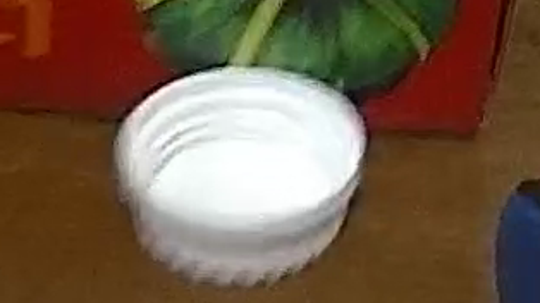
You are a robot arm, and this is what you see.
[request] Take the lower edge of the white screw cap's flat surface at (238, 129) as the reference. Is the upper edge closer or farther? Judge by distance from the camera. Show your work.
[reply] Normal (right, down, forward): x=0.02, y=-0.70, z=-0.72
Result: Farther
